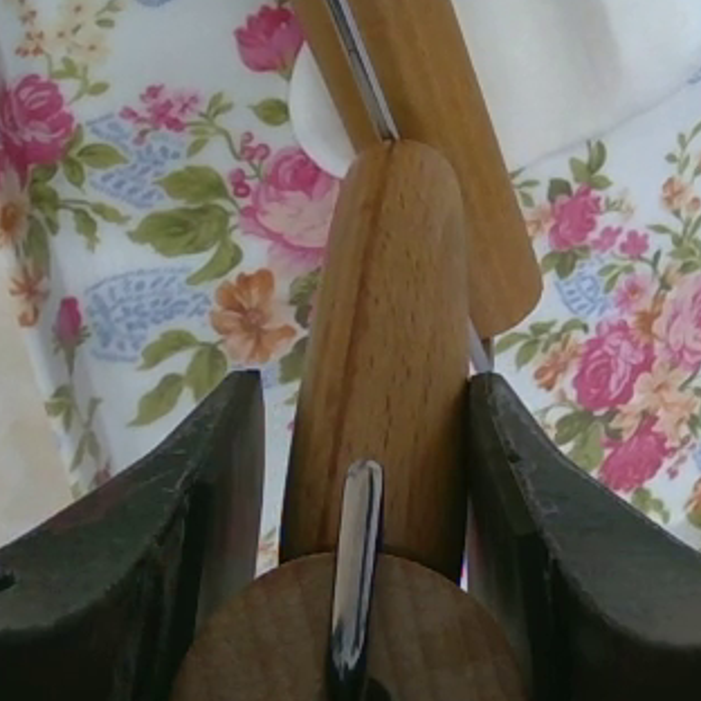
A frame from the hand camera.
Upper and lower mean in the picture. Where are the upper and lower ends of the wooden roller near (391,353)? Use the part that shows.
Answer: (418,142) and (362,571)
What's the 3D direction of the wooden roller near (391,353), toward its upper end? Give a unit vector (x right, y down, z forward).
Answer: x=0.12, y=-0.71, z=0.69
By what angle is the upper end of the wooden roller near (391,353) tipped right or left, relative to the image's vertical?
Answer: 7 degrees right
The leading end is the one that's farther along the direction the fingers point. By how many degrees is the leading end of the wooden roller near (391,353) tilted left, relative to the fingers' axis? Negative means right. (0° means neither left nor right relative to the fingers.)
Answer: -6
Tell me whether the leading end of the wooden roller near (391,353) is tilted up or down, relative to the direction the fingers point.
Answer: Down
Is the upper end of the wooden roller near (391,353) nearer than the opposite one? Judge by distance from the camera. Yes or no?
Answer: No
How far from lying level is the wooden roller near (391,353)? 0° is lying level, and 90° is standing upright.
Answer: 57 degrees
